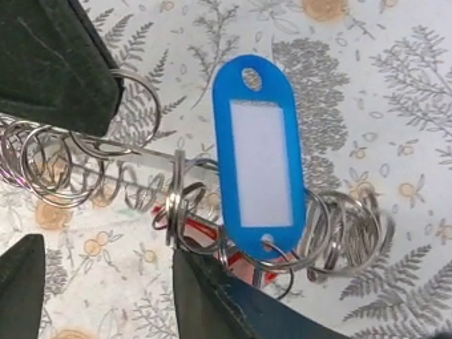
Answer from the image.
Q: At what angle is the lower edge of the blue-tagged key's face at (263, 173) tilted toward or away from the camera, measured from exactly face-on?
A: toward by 11°
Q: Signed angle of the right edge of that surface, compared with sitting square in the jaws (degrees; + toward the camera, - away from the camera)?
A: -2
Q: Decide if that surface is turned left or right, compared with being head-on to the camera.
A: right
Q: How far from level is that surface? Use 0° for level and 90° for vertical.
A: 19°
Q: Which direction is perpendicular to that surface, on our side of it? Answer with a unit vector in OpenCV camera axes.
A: [0.24, -0.18, -0.95]
